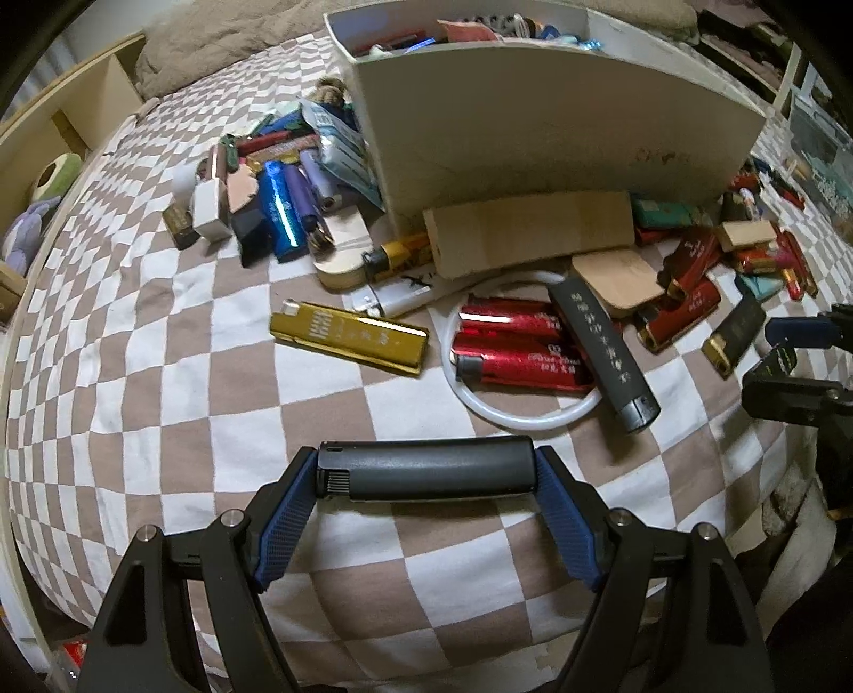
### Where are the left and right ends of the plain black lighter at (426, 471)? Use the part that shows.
(316, 469) and (536, 465)

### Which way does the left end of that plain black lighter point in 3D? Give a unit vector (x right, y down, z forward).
(-1.00, 0.02, 0.01)

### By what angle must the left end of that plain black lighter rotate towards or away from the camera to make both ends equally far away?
Turn it 1 degree towards the camera

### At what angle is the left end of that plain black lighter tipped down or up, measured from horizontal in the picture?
1 degree down

